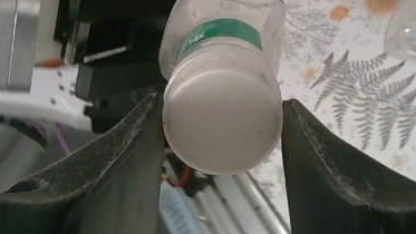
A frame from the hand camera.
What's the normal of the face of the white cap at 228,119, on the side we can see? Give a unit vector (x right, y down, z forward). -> [0.00, 0.46, -0.89]
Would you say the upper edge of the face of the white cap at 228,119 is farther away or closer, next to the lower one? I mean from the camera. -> closer
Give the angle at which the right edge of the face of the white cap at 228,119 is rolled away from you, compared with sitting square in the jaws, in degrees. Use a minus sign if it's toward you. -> 3
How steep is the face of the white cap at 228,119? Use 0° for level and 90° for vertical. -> 60 degrees
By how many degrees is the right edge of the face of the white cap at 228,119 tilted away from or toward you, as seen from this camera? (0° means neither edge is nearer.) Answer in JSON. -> {"direction": "away", "degrees": 2}
